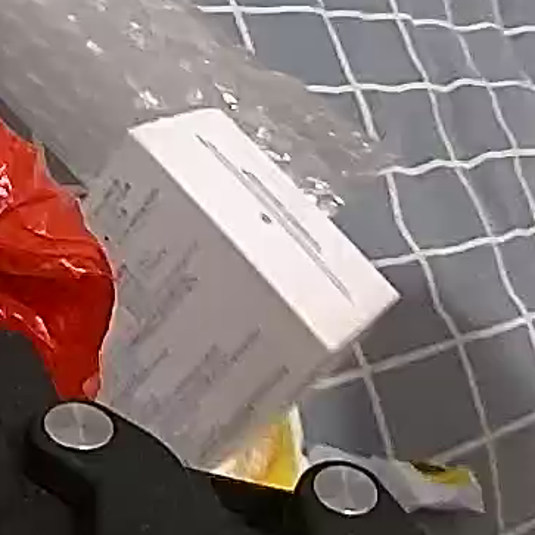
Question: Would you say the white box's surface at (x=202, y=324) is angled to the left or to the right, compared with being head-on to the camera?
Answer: Left

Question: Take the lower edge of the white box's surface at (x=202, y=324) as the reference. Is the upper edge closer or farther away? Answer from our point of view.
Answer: Closer

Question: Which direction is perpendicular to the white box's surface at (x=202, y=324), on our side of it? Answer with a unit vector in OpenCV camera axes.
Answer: x=-0.39, y=0.21, z=-0.90

